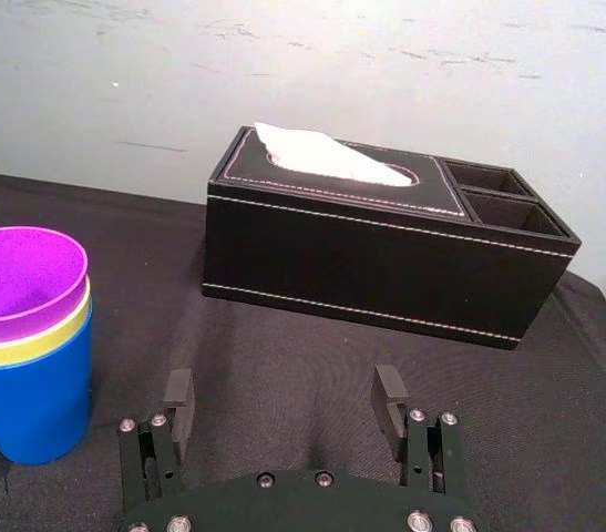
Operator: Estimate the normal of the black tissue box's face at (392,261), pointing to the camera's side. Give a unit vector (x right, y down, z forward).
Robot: (-0.07, 0.56, -0.82)
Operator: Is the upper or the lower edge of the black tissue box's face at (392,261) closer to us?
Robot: the upper edge
